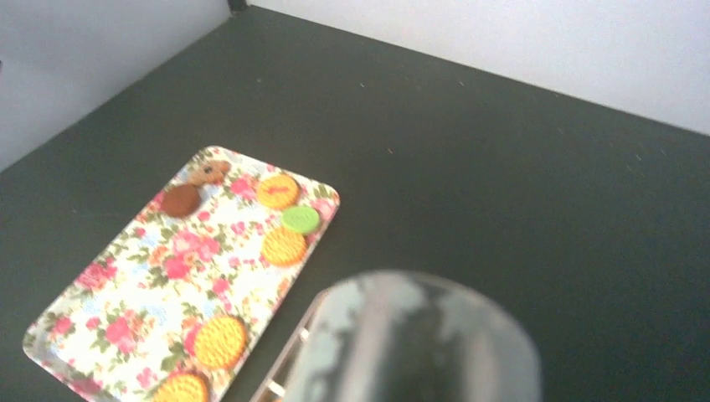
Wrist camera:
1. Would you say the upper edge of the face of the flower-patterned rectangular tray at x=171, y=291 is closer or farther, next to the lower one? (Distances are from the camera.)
farther
